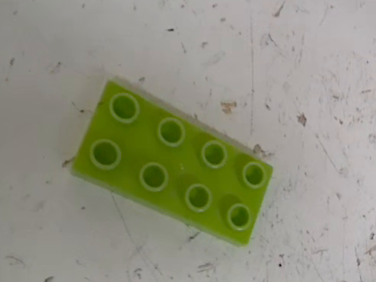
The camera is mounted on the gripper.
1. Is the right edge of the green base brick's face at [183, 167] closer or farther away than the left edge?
farther away
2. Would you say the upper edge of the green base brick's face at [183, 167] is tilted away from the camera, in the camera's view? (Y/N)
Y
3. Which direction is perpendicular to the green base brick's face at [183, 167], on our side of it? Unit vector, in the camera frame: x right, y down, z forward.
(0.23, -0.23, -0.94)
